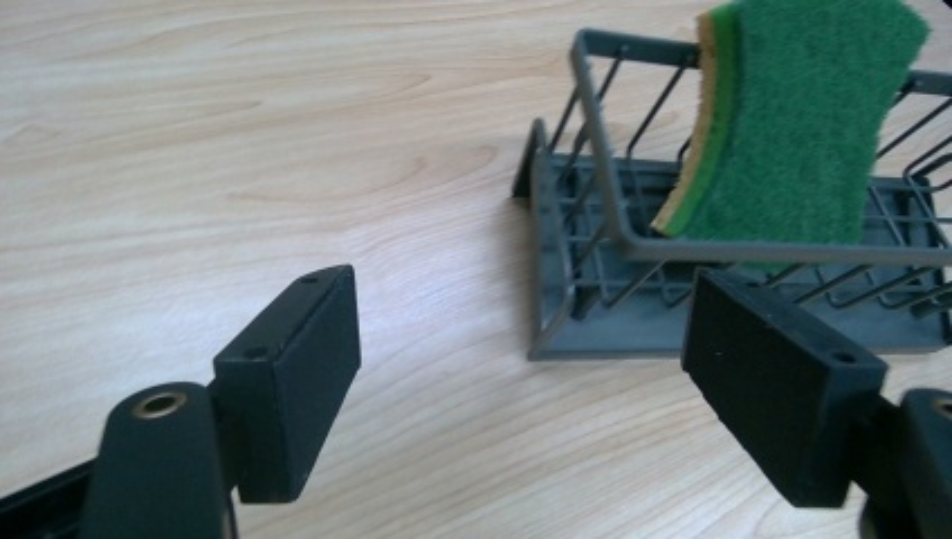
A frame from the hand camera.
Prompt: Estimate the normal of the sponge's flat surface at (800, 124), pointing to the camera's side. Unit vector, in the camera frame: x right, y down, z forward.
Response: (0.10, 0.24, -0.97)

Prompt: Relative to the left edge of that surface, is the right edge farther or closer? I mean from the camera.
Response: Farther.

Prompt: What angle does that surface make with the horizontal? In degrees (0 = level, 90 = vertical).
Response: 41 degrees.

